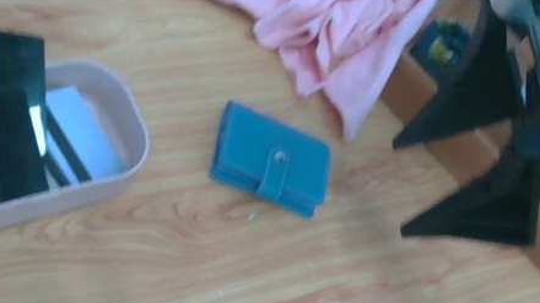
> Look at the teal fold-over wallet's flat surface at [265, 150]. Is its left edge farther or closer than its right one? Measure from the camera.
Closer
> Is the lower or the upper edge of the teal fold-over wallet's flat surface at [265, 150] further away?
Upper
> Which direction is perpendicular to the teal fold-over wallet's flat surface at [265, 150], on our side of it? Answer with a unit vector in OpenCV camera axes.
[0.50, -0.51, -0.70]
